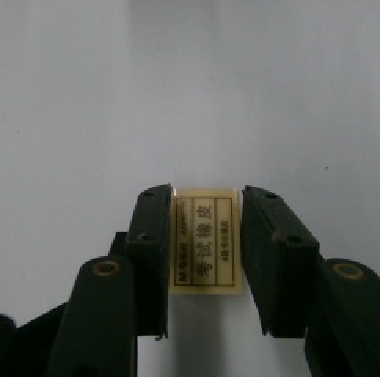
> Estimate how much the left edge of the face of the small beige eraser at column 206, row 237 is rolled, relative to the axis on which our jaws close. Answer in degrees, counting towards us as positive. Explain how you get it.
Normal (right, down, forward): x=-0.06, y=-0.14, z=-0.99
Line between the fingertips: x=1.00, y=0.01, z=0.06
Result: -7
